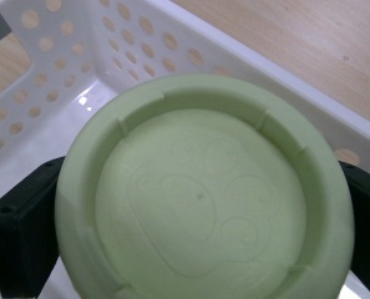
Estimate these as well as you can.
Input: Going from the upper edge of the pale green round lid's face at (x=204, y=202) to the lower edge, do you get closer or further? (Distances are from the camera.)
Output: Closer
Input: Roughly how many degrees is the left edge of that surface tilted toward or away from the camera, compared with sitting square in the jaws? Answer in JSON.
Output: {"direction": "none", "degrees": 0}
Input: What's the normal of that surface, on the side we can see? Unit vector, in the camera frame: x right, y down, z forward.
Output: x=0.07, y=-0.40, z=-0.92
